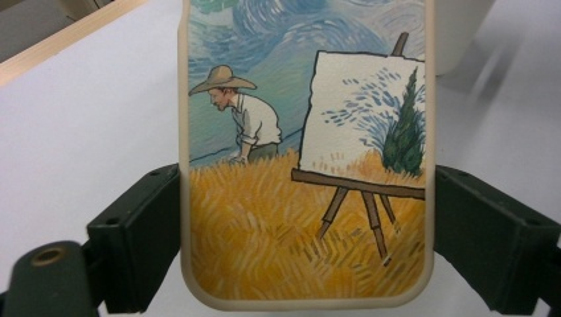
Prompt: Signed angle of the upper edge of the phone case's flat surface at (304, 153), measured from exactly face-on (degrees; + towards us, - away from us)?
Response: 0

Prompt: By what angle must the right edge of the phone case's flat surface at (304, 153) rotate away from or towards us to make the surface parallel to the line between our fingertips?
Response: Turn it away from us by 1 degree.

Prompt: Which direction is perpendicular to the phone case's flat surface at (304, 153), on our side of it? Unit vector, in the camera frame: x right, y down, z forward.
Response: (-0.01, 0.01, -1.00)

